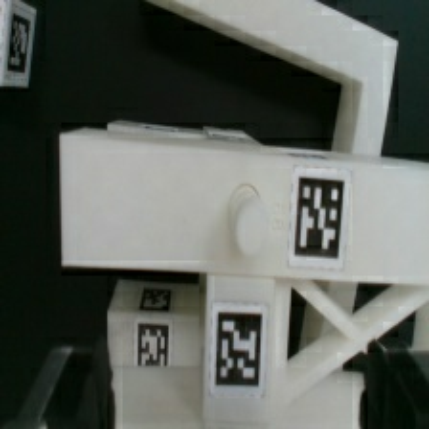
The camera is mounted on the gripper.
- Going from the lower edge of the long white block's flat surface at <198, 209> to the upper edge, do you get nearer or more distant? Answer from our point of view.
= nearer
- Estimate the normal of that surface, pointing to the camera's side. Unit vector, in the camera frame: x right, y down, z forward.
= (0.07, 0.23, -0.97)
